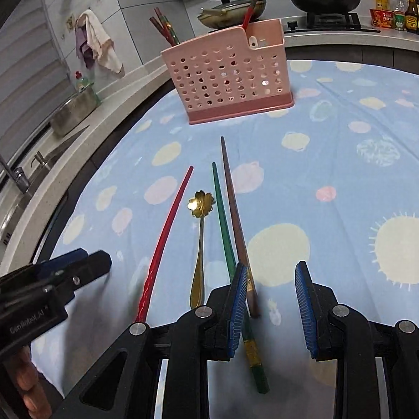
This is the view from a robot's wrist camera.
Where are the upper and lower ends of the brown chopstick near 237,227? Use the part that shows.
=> 221,136 and 257,317
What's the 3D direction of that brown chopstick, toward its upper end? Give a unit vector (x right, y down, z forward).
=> [-0.06, -0.72, 0.69]
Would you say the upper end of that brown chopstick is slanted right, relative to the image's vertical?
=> Nope.
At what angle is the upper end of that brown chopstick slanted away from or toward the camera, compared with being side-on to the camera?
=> Away by 46 degrees.
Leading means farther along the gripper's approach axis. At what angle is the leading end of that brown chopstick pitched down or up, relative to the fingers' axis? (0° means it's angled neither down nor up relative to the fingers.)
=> Up by 35 degrees.
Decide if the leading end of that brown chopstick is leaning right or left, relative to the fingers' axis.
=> Left.
